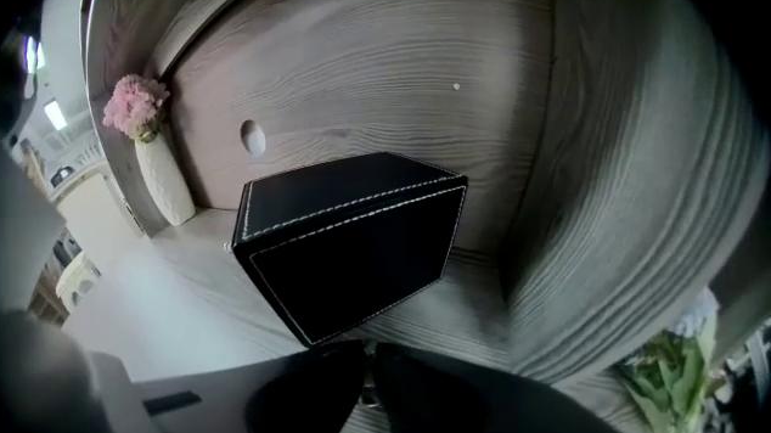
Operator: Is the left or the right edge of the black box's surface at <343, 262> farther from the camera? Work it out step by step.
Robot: Normal (right, down, forward): (0.54, 0.37, -0.75)
Result: right
